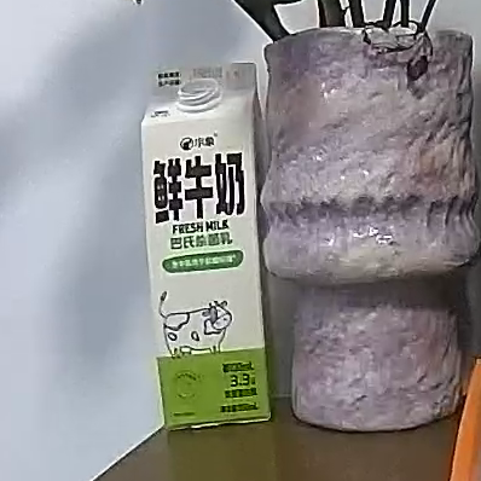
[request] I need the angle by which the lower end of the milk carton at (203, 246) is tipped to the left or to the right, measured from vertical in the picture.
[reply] to the right by 4°
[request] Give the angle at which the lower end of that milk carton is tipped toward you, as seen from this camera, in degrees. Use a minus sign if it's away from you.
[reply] -4
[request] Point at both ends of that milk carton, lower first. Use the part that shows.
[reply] (220, 425) and (196, 68)
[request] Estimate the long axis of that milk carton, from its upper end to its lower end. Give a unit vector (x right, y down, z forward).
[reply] [0.08, 0.99, 0.06]
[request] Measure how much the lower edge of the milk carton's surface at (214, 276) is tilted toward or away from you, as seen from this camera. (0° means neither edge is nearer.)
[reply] away from me by 6°
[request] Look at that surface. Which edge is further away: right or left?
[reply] the left edge
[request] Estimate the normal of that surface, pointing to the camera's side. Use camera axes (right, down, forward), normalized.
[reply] [-0.12, 0.07, -0.99]
